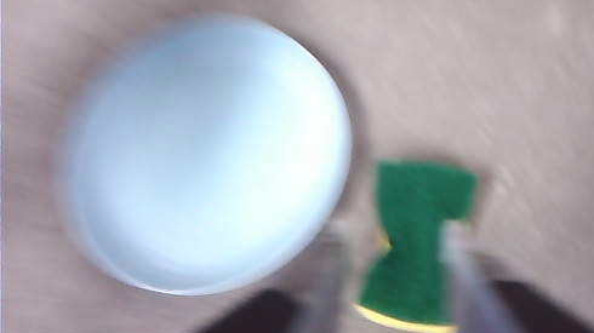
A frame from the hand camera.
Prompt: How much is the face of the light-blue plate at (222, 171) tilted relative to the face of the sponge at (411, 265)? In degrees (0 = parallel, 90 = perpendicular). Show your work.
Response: Normal (right, down, forward): (-0.23, -0.27, -0.94)
Other normal: (-0.31, -0.31, -0.90)
Result: 6 degrees

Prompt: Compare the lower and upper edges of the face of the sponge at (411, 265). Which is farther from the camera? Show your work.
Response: Normal (right, down, forward): (-0.31, -0.31, -0.90)
Result: Upper

